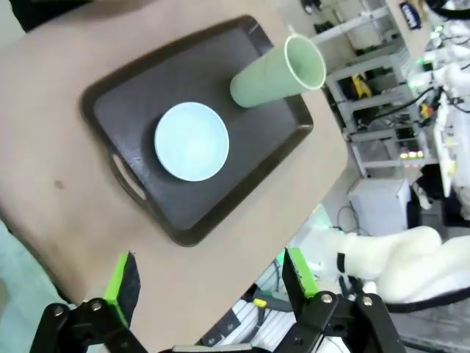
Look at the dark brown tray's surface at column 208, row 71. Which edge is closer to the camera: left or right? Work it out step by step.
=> Normal (right, down, forward): [0.54, -0.03, -0.84]
Result: left
